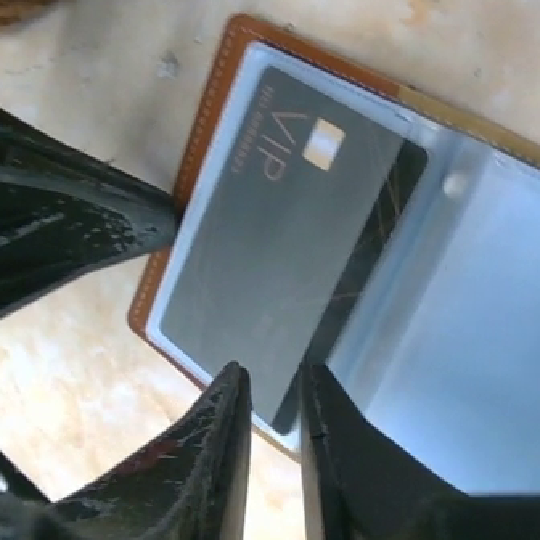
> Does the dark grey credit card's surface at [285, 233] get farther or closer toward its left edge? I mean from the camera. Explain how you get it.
Normal (right, down, forward): (-0.57, 0.04, -0.82)
Result: farther
